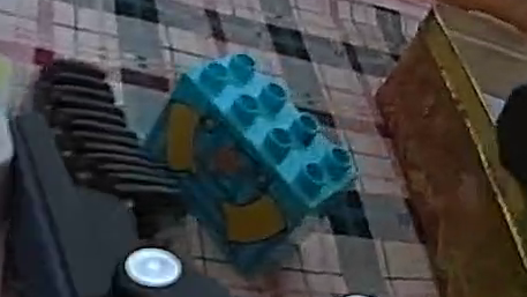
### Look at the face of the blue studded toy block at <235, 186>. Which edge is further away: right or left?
The left edge

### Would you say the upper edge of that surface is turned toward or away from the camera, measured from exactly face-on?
Toward the camera

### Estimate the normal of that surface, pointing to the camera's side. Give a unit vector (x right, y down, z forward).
x=-0.51, y=0.30, z=-0.81

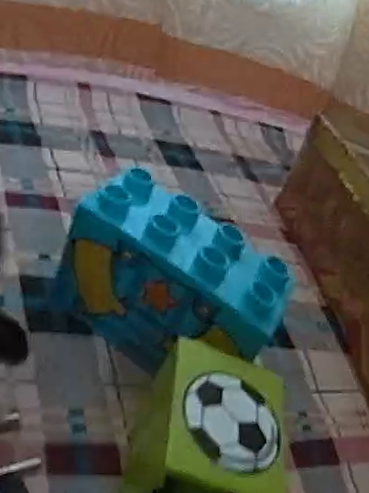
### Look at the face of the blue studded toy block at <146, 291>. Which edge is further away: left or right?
The left edge

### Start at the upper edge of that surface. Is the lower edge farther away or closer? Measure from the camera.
Farther away

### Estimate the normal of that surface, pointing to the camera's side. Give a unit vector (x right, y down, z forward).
x=-0.40, y=0.40, z=-0.83

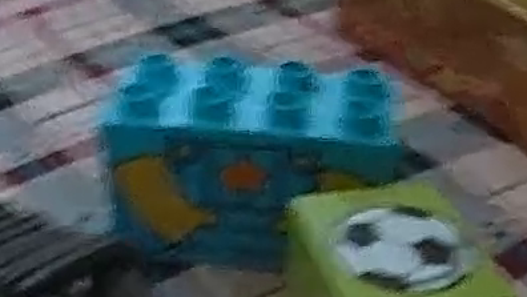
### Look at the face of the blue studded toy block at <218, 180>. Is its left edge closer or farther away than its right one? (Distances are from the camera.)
Farther away

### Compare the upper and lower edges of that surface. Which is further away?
The lower edge

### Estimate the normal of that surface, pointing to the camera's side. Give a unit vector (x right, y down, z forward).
x=-0.14, y=0.51, z=-0.85

